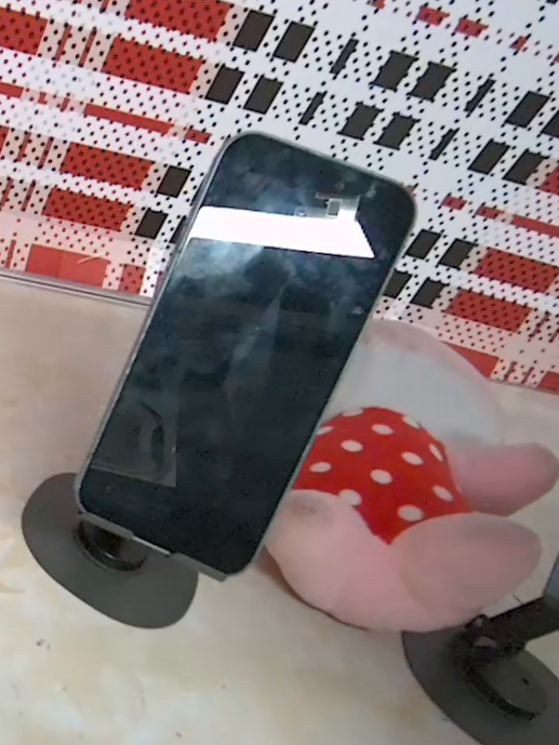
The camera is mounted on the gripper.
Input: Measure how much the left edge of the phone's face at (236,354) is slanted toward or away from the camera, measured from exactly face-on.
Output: toward the camera by 16 degrees
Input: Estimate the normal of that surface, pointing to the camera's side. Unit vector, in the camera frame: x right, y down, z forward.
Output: x=0.33, y=0.03, z=-0.94
